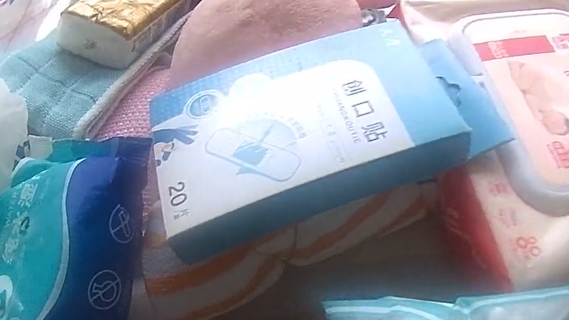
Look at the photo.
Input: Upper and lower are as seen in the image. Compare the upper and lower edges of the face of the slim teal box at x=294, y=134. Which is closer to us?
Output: The lower edge.
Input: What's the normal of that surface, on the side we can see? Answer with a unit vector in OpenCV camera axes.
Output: (-0.20, -0.56, -0.80)
